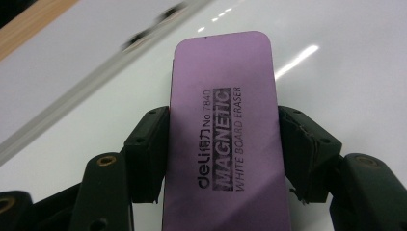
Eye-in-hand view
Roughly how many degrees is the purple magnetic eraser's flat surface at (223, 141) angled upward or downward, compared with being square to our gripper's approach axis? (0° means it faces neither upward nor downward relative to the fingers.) upward by 37°
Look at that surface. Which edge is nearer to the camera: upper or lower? the lower edge
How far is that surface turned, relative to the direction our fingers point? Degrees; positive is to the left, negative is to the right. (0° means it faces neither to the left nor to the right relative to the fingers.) 10
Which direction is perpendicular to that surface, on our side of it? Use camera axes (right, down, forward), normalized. [-0.13, -0.31, -0.94]
